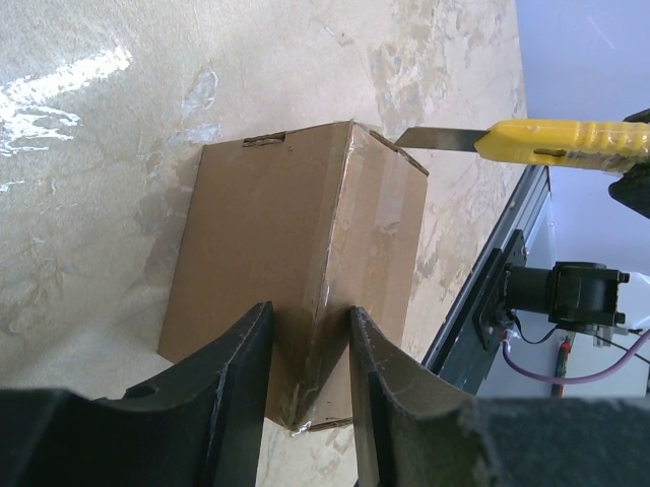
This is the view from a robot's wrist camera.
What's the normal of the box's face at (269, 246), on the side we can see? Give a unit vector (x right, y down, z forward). x=-0.65, y=-0.20, z=-0.73
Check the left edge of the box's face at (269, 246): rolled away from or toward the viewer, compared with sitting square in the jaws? Away from the viewer
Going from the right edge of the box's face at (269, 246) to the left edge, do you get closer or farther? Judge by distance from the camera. Farther
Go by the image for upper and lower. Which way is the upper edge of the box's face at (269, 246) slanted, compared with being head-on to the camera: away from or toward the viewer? Away from the viewer
